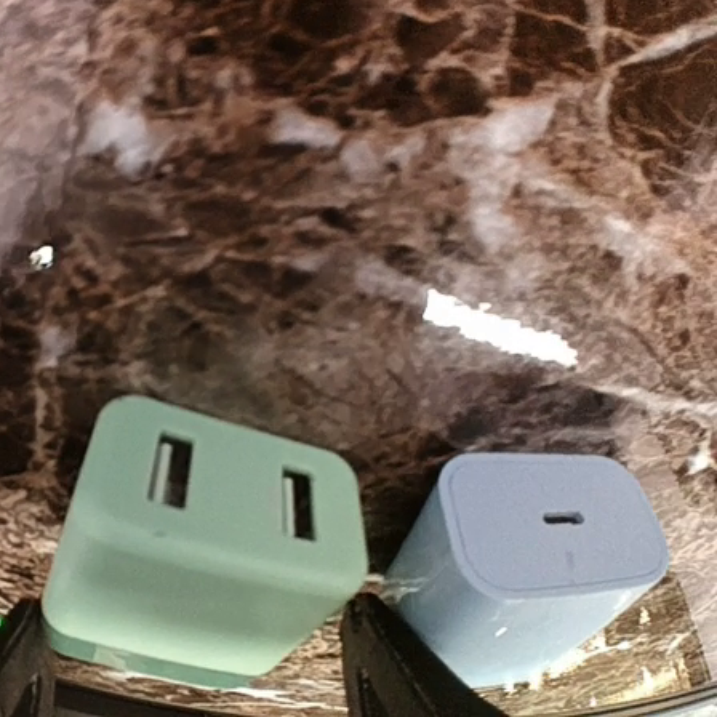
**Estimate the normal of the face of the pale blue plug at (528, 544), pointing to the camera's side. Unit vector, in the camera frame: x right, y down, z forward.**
x=0.28, y=-0.66, z=-0.70

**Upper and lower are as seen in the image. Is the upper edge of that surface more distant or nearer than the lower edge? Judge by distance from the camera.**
more distant

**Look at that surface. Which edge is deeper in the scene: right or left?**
the right edge

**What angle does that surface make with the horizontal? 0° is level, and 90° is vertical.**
81°

